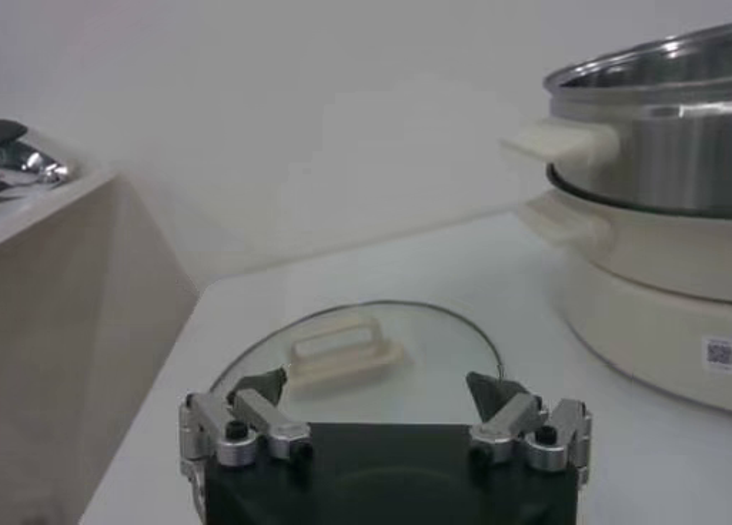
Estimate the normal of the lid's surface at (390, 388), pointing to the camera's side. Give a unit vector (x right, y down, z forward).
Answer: (-0.20, -0.88, -0.44)
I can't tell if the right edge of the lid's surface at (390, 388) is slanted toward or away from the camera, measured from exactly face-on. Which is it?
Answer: toward the camera
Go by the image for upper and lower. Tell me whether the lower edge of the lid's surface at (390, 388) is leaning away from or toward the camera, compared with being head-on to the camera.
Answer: toward the camera
